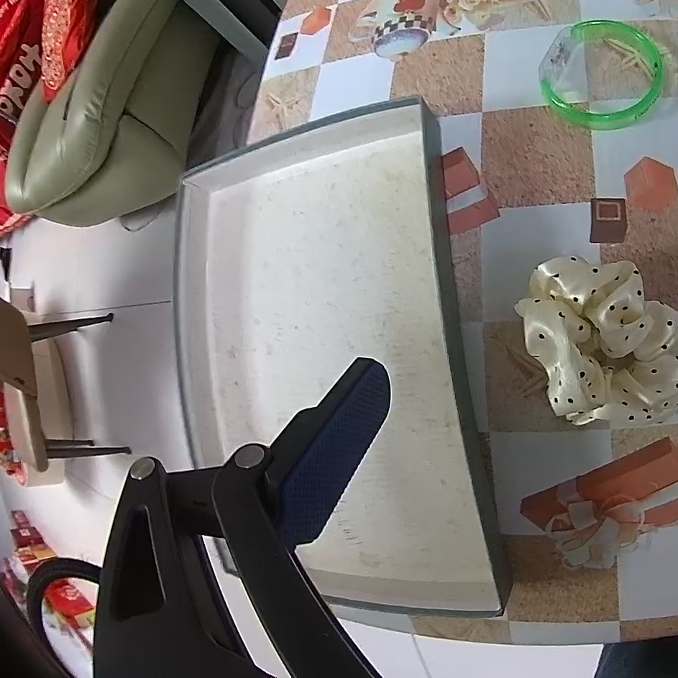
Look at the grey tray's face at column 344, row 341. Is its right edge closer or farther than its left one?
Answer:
closer
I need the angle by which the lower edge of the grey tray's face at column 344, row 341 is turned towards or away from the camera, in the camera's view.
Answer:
0°
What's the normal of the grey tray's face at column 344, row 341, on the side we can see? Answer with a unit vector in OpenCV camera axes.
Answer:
[-0.53, 0.00, -0.85]
